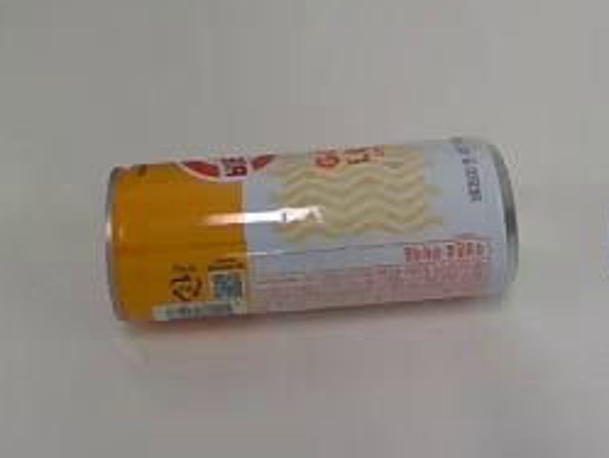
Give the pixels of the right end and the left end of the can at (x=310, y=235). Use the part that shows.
(x=516, y=215) and (x=107, y=253)
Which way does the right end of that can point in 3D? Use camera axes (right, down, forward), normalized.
x=1.00, y=-0.09, z=0.02
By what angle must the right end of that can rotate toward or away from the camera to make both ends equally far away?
turn it toward the camera by 2°
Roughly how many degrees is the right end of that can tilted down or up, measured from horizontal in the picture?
up by 5°
